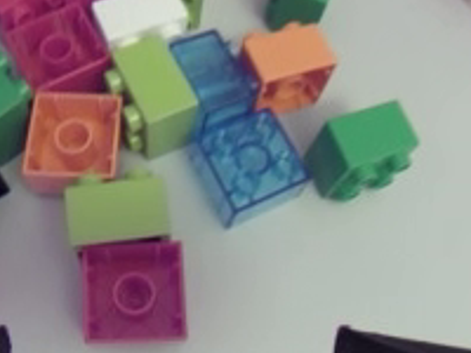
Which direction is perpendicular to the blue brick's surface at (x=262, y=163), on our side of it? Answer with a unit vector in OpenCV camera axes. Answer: (0.13, -0.35, -0.93)
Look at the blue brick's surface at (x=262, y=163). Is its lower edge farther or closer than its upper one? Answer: closer
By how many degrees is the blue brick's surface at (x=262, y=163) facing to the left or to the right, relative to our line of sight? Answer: 11 degrees right
